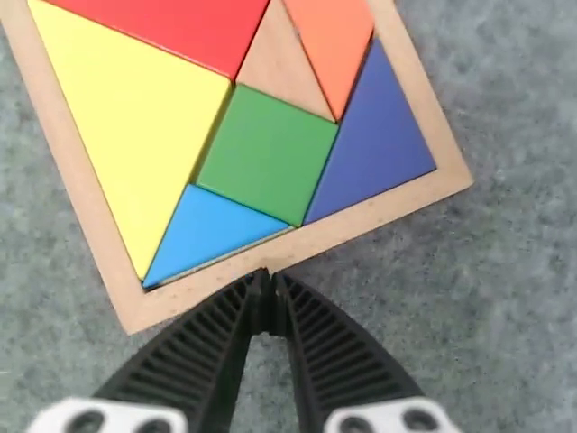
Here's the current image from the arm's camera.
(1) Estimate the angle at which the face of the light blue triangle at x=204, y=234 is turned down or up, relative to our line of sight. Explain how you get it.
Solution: Normal (right, down, forward): x=0.08, y=-0.08, z=-0.99
Result: 2° up
